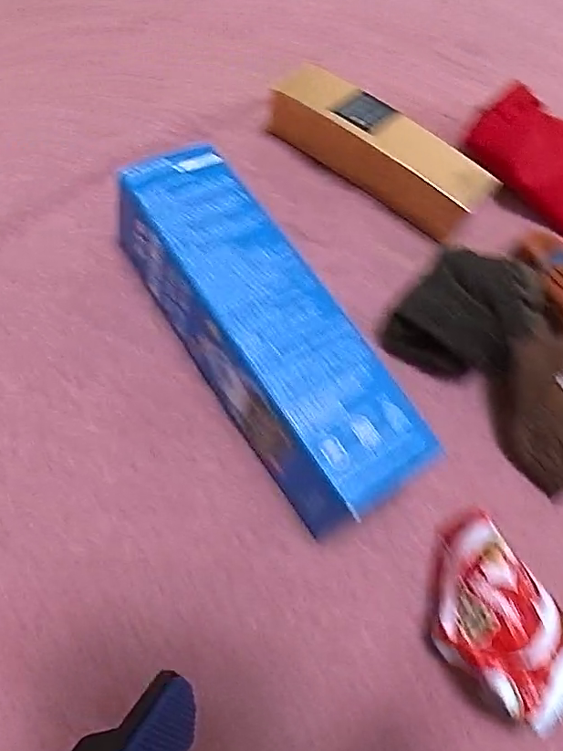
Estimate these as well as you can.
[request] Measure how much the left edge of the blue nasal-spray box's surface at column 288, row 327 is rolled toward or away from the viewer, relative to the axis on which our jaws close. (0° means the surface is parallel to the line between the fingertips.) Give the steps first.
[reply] Normal (right, down, forward): [0.15, -0.43, -0.89]
Line between the fingertips: [0.98, -0.02, -0.18]
Result: 19° toward
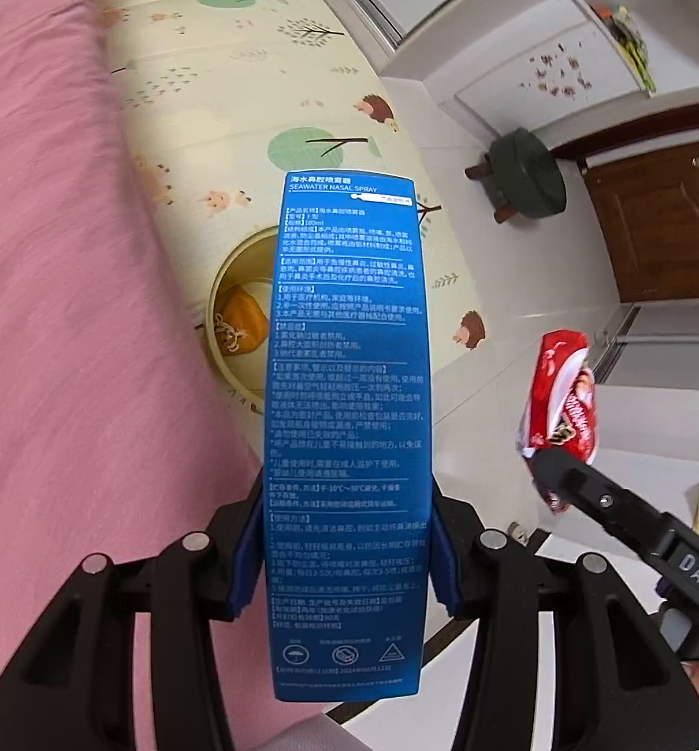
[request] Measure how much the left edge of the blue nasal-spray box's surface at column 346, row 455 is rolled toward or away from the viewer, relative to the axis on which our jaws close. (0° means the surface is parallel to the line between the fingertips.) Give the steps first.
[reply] Normal (right, down, forward): [0.14, -0.20, -0.97]
Line between the fingertips: [1.00, 0.01, 0.03]
Result: 6° toward
